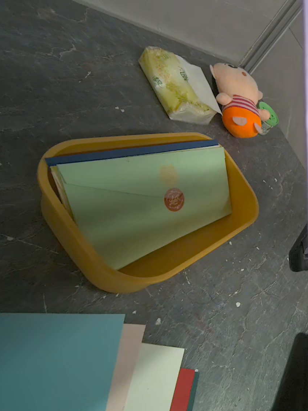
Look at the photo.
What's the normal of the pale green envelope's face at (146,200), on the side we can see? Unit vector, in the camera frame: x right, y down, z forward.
[0.58, 0.03, -0.81]
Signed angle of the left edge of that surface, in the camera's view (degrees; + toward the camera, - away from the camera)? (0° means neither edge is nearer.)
35
